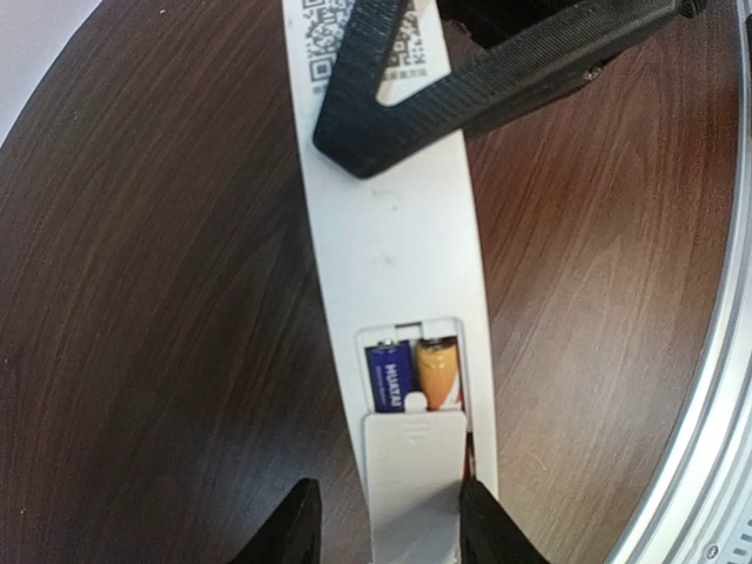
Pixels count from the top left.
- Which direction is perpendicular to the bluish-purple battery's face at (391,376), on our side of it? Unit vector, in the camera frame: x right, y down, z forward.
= [-0.09, 0.13, -0.99]
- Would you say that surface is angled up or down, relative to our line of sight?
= Down.
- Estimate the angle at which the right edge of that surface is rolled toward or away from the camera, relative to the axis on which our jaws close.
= Toward by 3°.
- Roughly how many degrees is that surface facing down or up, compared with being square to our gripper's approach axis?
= Up by 15°.
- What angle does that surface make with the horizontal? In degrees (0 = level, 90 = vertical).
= 19°.
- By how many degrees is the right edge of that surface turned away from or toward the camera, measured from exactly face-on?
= Toward by 3°.
